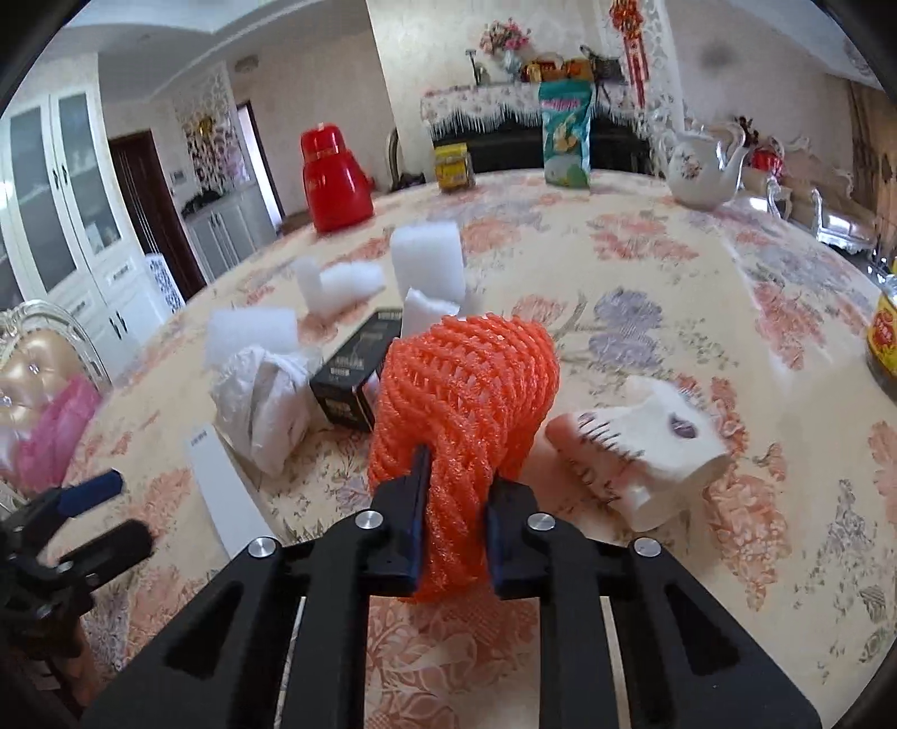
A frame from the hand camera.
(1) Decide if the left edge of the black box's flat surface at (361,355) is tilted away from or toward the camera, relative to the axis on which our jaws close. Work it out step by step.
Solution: Normal (right, down, forward): x=-0.19, y=-0.77, z=-0.61
Line between the fingertips: x=1.00, y=0.00, z=-0.01
Result: Away from the camera.
